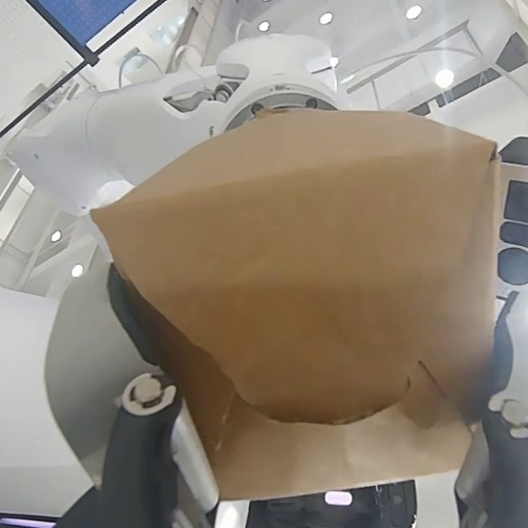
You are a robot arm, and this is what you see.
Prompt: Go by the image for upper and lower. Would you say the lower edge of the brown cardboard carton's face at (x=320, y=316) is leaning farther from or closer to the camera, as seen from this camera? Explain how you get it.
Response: Normal (right, down, forward): x=-0.07, y=0.36, z=-0.93
Result: Farther from the camera.

